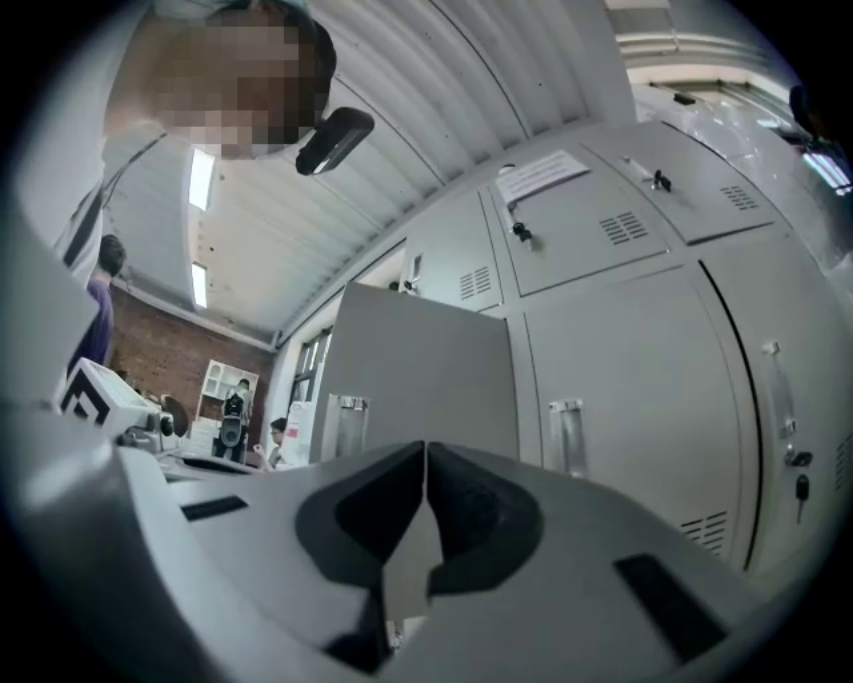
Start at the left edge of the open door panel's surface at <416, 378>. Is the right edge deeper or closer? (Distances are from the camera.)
Deeper

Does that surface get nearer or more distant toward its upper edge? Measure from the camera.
More distant

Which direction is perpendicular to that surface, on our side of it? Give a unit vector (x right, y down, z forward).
[0.35, -0.36, -0.86]

